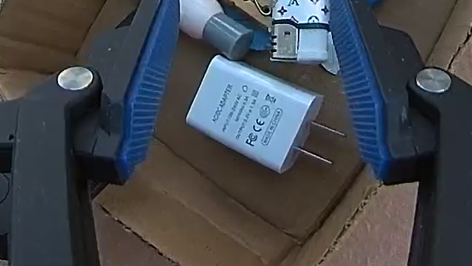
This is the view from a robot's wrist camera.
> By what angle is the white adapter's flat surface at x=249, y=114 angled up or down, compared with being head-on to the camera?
3° down.
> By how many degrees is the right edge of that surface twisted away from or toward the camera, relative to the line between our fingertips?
21° toward the camera.
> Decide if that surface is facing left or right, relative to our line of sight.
Left.
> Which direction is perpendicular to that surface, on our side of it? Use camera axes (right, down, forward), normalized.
x=-0.39, y=0.09, z=-0.92
